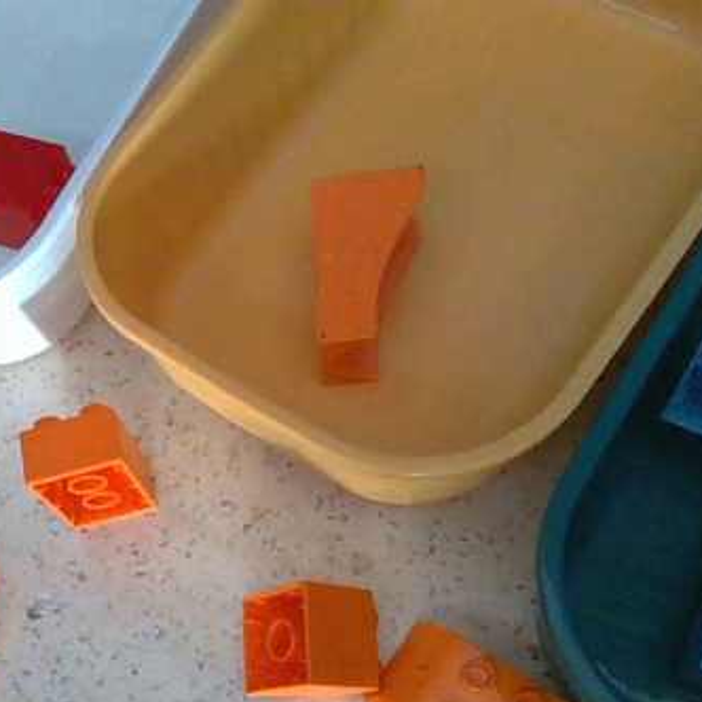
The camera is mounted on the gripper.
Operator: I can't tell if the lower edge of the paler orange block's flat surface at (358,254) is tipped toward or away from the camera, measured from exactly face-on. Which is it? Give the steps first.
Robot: Normal (right, down, forward): x=-0.03, y=-0.45, z=-0.89
Result: Toward the camera
